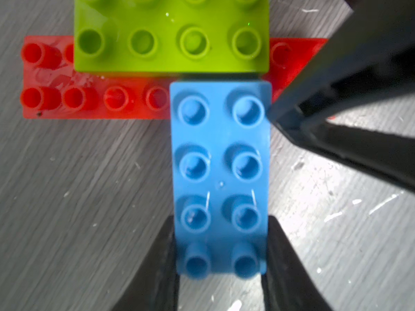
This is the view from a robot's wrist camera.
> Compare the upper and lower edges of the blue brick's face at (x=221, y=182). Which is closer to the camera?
Upper.
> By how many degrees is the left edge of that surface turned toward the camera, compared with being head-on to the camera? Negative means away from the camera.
3
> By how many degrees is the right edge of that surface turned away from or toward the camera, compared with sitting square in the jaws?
2° away.
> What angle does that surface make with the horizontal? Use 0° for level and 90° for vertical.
4°.
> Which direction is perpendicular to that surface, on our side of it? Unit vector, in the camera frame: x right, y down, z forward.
(0.00, 0.27, -0.96)
